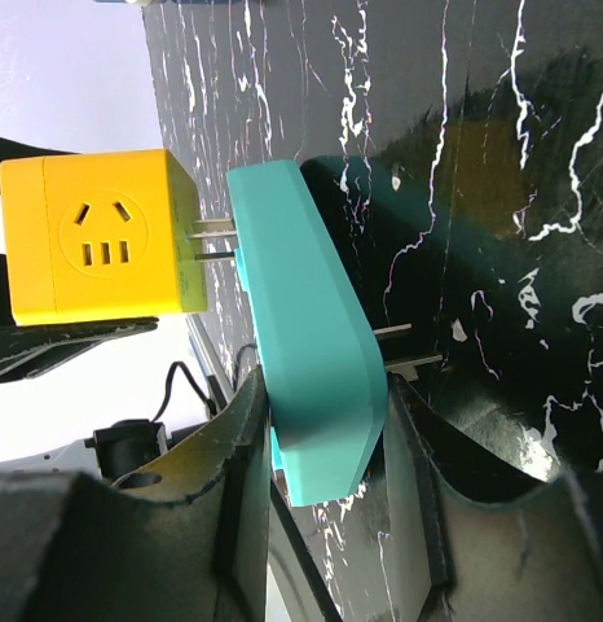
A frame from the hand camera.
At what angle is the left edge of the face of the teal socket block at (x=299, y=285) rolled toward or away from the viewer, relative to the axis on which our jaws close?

2 deg away from the viewer

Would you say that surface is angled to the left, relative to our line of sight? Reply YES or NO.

YES

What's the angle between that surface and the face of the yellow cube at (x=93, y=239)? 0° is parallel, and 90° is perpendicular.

49 deg

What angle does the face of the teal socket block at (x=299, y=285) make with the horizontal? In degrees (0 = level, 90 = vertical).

82 deg

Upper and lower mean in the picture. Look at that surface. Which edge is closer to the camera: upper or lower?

the lower edge

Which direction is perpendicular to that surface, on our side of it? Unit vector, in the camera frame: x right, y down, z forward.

(-0.10, -0.75, -0.65)

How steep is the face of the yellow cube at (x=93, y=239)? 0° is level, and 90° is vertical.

73 deg

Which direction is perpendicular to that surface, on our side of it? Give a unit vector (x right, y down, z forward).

(0.01, 0.00, -1.00)

